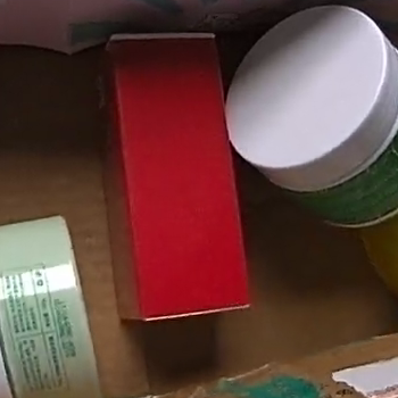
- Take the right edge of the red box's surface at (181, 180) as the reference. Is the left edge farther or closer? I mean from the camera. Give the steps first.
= Normal (right, down, forward): (0.26, -0.15, -0.95)
Result: closer
